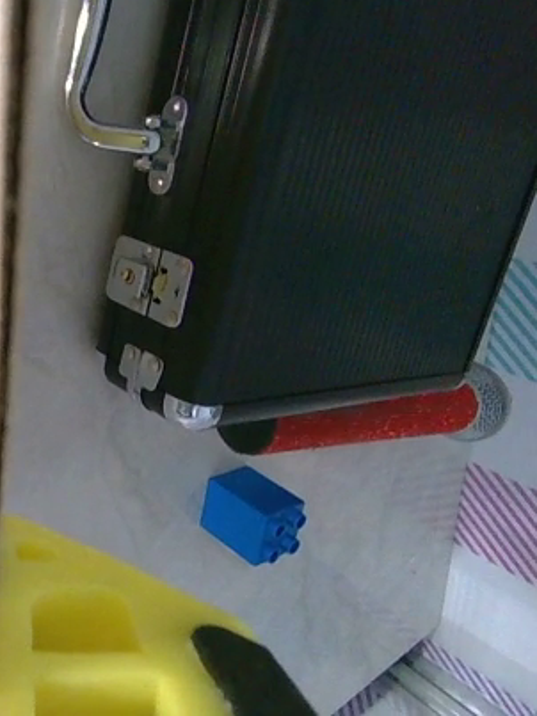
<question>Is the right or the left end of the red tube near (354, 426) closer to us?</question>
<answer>the left end</answer>
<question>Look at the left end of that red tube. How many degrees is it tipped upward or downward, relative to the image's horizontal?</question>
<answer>downward by 7 degrees</answer>
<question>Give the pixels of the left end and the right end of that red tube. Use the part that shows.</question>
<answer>(220, 443) and (513, 407)</answer>
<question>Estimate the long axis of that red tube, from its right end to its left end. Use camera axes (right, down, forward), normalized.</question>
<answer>x=-0.63, y=0.04, z=-0.77</answer>
